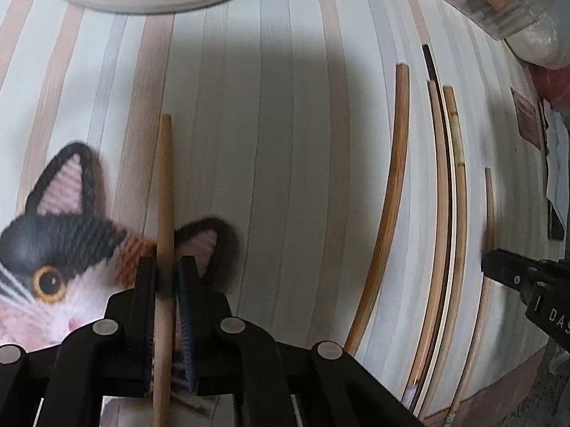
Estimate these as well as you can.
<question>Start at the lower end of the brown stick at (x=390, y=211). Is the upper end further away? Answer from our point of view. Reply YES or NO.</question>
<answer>YES</answer>
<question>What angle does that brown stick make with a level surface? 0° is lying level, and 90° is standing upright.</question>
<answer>0°</answer>
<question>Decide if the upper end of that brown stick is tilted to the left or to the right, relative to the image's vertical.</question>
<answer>right</answer>
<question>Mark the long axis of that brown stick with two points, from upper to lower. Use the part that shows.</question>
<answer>(x=402, y=63) and (x=347, y=353)</answer>
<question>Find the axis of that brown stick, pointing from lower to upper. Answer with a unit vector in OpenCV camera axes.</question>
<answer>(0.26, -0.96, 0.13)</answer>
